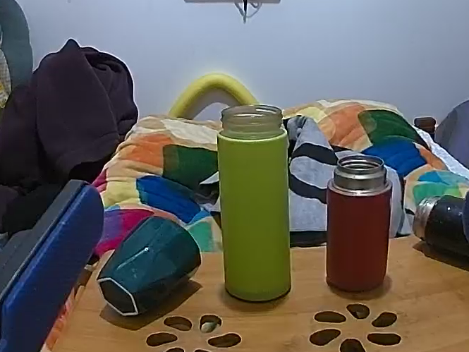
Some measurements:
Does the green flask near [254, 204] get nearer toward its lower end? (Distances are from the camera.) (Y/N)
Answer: N
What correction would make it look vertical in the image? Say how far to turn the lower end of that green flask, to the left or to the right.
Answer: Turn it 3° left
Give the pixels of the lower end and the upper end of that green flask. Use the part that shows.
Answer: [259, 301] and [251, 106]
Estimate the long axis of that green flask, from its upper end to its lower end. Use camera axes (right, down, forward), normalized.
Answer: x=0.04, y=0.94, z=0.34
